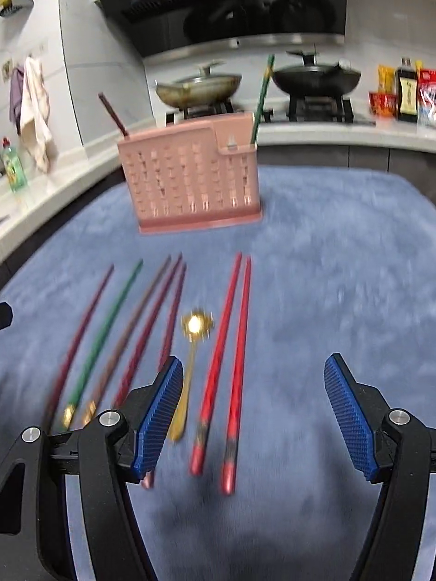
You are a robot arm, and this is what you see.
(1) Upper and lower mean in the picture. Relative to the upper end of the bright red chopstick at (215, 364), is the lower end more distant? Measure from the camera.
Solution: Nope.
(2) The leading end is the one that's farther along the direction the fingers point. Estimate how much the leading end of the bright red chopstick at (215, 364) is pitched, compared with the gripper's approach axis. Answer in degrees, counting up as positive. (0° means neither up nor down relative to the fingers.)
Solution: 26
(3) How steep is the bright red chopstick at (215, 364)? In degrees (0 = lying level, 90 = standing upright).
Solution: 1 degree.
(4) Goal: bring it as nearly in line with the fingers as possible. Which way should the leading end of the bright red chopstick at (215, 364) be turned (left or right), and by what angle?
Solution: Turn it left by 6 degrees.
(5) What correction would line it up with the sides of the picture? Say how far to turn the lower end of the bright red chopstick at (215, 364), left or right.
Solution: Turn it right by 12 degrees.
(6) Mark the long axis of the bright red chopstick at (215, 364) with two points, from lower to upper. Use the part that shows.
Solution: (194, 475) and (240, 252)
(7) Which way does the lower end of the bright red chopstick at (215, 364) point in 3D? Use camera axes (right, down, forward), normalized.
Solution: (-0.18, 0.65, -0.73)
